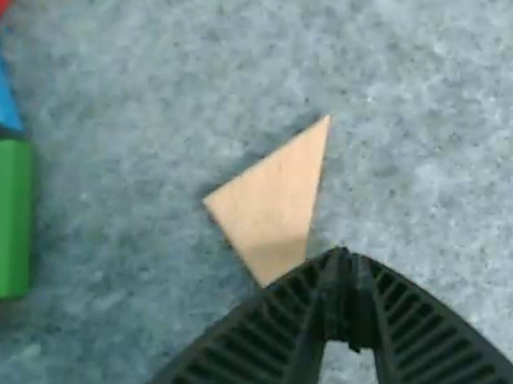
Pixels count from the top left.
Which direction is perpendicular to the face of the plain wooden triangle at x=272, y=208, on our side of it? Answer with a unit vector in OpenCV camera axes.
(-0.13, -0.06, -0.99)
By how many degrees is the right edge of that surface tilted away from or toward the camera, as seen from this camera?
6° toward.
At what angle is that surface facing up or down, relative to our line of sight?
2° up.
